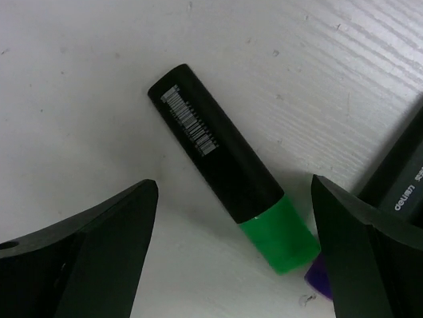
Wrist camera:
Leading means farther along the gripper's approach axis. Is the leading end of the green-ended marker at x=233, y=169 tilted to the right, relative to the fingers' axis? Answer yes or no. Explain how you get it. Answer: Ends: upper x=165, y=74; lower x=302, y=267
Axis, lower to upper (right, down, forward): x=-0.58, y=-0.82, z=-0.01
Fingers: x=0.06, y=-0.80, z=0.60
Result: No.
